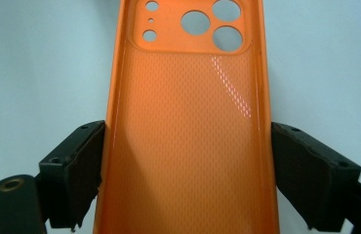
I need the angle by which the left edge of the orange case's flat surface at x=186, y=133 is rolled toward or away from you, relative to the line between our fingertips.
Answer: 1° away
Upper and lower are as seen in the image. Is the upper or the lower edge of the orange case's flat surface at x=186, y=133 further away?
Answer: upper
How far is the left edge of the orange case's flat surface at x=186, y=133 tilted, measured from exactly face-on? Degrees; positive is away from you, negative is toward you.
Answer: -5
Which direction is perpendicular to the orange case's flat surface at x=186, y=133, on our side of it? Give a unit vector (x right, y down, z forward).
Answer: (0.06, -0.26, -0.96)
